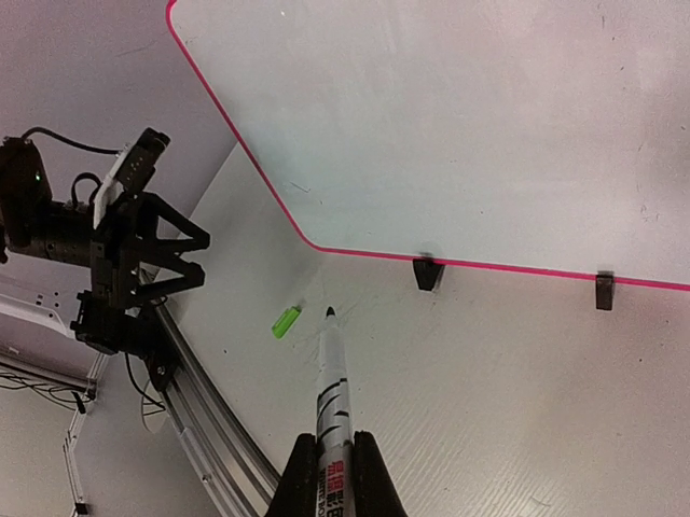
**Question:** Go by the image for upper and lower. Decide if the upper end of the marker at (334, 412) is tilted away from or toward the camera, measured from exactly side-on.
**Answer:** away

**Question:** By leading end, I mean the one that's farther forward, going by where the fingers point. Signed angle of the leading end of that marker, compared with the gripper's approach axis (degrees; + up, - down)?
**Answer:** 1

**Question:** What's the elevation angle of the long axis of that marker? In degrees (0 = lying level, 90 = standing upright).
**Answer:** 26 degrees

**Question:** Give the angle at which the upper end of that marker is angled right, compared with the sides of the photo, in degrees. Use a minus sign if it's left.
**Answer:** -1

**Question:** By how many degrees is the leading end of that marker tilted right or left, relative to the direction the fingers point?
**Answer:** left by 1 degree

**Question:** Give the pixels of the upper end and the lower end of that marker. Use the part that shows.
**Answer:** (332, 307) and (337, 516)

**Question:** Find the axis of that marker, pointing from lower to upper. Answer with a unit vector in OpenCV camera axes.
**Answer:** (-0.04, -0.46, 0.89)

